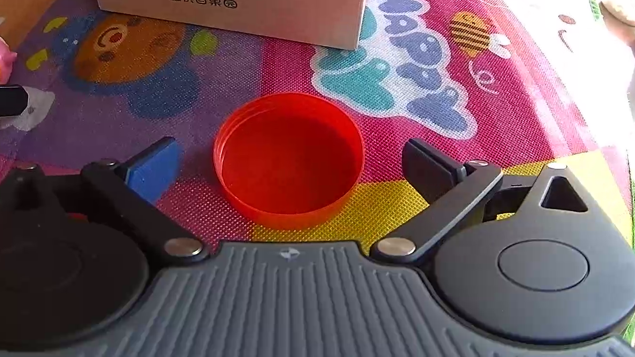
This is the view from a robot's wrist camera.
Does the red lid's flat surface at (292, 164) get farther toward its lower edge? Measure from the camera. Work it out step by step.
Normal (right, down, forward): x=0.04, y=-0.41, z=-0.91
Result: no
